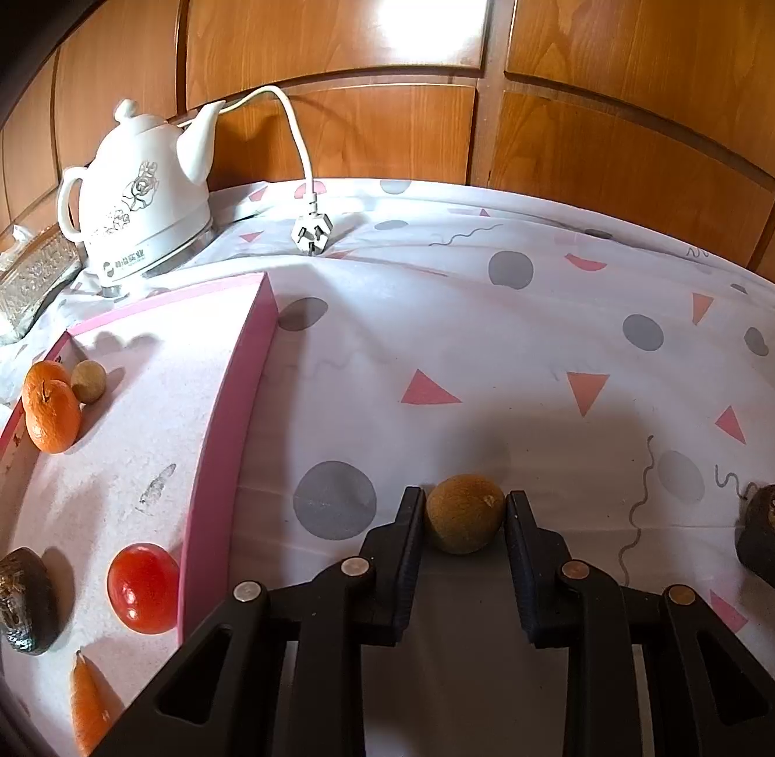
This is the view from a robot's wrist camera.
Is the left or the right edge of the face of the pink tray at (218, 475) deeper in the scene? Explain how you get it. Normal (right, down, forward): x=1.00, y=-0.05, z=0.02
Result: the right edge
